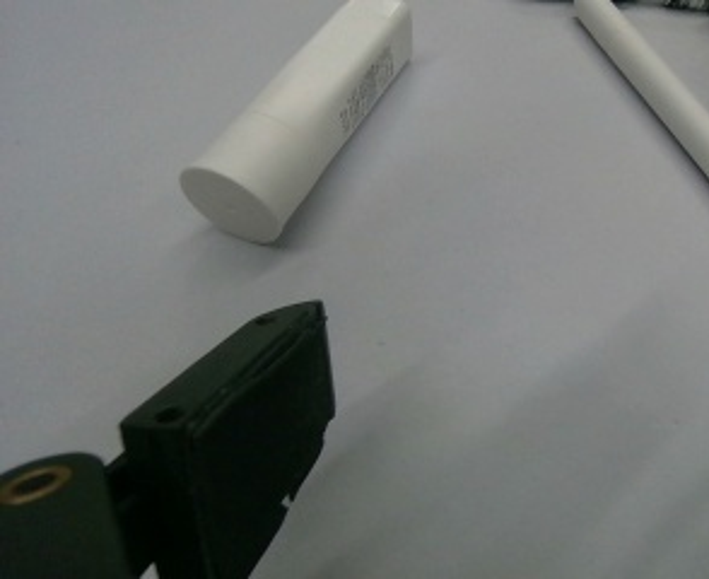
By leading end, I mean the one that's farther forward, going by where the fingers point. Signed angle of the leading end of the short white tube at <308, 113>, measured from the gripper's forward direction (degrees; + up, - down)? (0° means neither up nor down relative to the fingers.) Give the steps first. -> Ends: upper <402, 2>; lower <215, 224>
Axis, lower to upper (right, down, forward): [0.43, -0.78, 0.45]
Fingers: [0.27, -0.30, 0.91]
Result: 37
